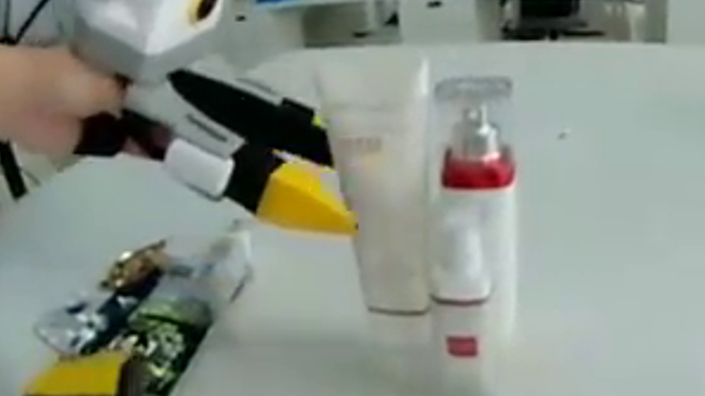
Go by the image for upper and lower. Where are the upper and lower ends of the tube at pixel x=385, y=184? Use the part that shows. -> x=370, y=50 and x=402, y=317
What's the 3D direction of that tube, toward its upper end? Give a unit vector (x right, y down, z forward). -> x=-0.13, y=-0.91, z=-0.40
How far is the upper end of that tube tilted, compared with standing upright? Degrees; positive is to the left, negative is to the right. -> -1
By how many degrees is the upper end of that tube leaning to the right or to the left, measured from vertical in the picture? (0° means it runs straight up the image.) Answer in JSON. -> {"direction": "left", "degrees": 7}
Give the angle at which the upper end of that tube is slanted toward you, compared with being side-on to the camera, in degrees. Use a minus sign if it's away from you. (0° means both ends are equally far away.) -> 24
